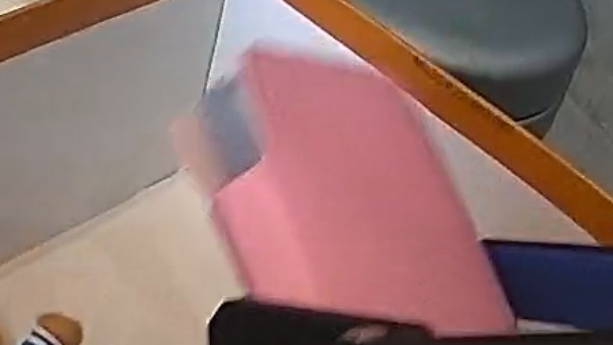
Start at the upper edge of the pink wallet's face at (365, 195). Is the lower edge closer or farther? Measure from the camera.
closer
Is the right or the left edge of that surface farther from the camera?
right
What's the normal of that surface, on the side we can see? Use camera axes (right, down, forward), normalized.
(0.51, -0.58, -0.63)
